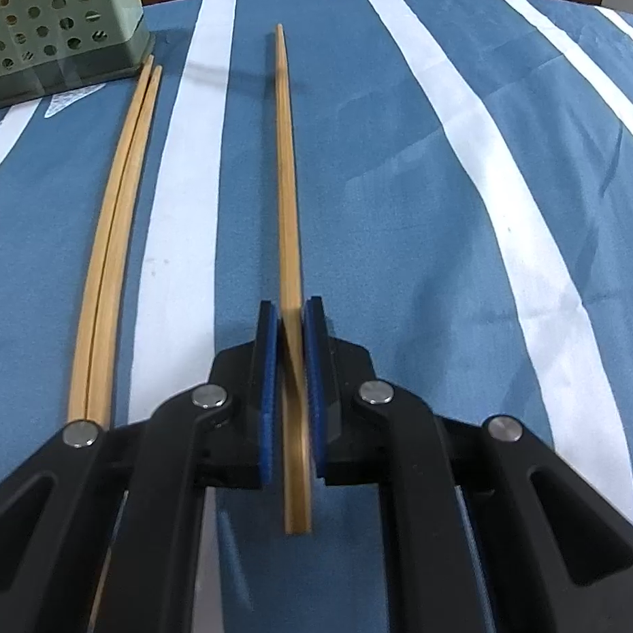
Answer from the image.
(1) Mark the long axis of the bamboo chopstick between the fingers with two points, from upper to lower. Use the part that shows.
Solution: 280,24 and 300,533
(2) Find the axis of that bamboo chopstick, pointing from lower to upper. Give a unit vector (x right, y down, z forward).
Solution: [-0.07, -0.90, 0.43]
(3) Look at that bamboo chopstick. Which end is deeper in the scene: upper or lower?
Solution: the upper end
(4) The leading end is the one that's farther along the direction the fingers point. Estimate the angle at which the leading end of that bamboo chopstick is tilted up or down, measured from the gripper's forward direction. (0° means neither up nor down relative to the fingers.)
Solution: up by 35 degrees
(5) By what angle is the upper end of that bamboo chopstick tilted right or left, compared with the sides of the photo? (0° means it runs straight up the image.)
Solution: left by 2 degrees
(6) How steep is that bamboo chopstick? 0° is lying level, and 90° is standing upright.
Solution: 0 degrees
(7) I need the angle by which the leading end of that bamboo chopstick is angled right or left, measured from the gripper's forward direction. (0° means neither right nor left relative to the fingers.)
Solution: left by 2 degrees
